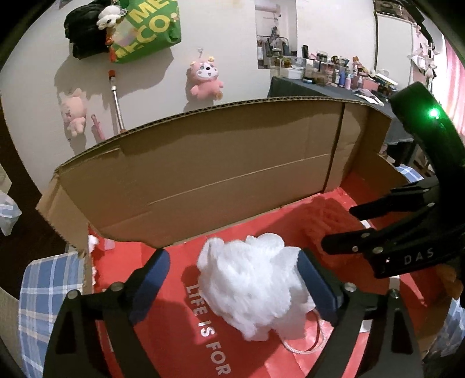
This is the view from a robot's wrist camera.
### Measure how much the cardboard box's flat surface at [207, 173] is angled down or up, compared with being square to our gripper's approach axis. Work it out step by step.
Normal (right, down, forward): x=0.35, y=0.61, z=-0.71
Fingers: x=-0.01, y=-0.19, z=0.98
Result: 29 deg down

